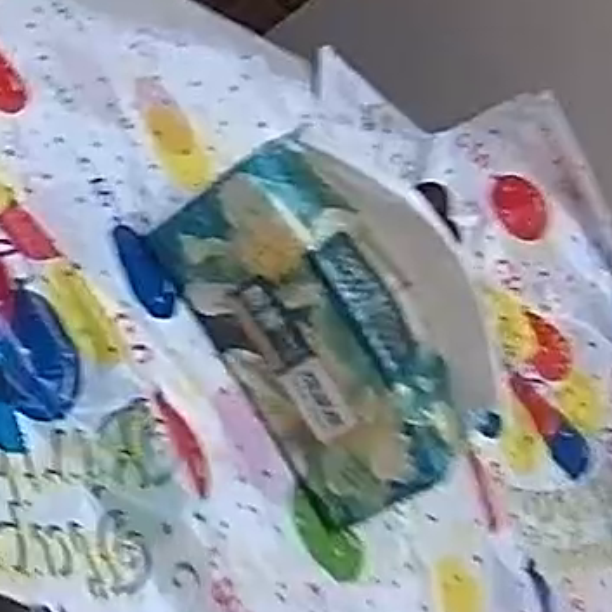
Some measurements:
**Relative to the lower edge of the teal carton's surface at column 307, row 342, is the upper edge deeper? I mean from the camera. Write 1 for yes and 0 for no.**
0

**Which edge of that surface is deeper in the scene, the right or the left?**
the left edge

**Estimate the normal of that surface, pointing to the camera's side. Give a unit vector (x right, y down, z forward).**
x=-0.33, y=0.30, z=-0.89

